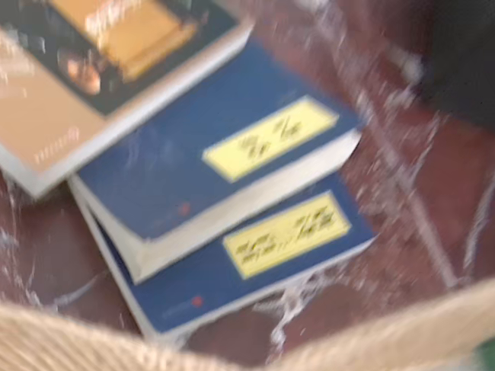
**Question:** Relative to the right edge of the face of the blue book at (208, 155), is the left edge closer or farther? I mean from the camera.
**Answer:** Closer

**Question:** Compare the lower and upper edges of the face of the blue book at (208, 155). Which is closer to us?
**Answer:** The lower edge

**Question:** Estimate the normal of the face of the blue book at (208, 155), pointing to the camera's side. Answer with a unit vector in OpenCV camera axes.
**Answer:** [0.25, -0.76, -0.60]

